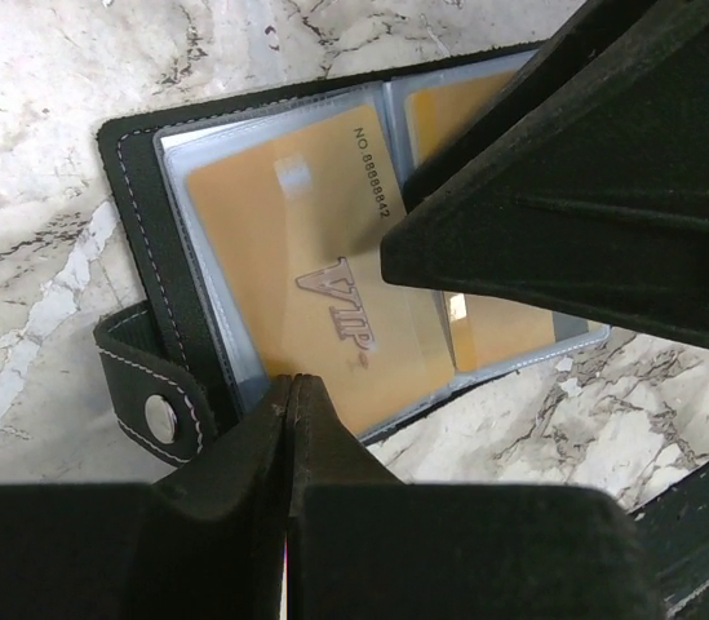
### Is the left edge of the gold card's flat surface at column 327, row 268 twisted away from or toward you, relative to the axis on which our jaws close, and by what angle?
Toward by 21 degrees.

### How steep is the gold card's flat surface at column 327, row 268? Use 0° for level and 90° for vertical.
6 degrees.

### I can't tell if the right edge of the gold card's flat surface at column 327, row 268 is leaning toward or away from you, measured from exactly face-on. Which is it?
Away.

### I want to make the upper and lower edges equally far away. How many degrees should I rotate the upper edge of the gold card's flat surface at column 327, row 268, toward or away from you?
Turn it away from me by 3 degrees.

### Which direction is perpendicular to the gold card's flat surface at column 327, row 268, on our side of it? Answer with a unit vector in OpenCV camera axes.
x=0.42, y=0.12, z=-0.90

